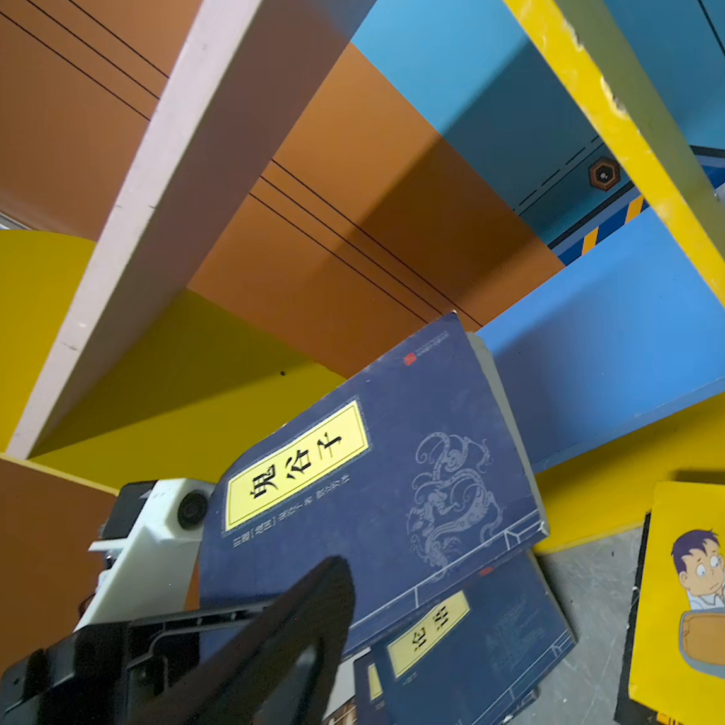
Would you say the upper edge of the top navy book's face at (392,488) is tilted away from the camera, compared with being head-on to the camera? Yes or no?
yes

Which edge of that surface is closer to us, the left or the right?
right

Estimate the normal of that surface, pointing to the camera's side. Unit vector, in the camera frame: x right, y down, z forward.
[-0.62, -0.40, -0.67]

